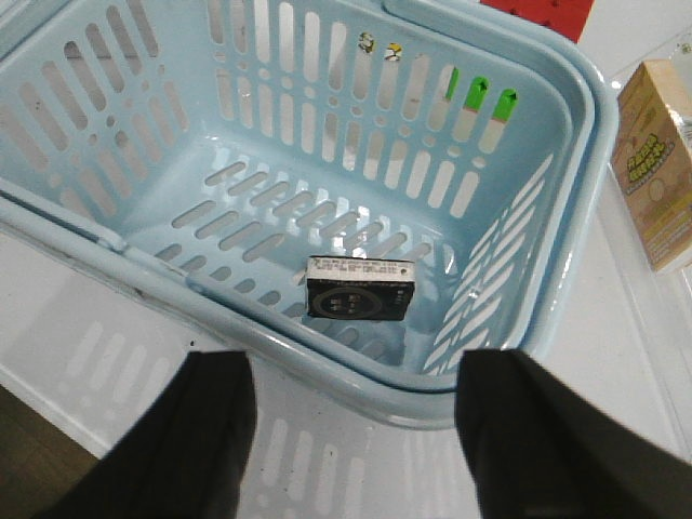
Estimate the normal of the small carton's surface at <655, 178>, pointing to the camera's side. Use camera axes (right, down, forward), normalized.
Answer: (-0.99, 0.03, -0.11)
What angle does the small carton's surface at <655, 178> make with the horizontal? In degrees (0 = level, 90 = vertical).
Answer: 89°.
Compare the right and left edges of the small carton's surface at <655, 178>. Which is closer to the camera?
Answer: The right edge.
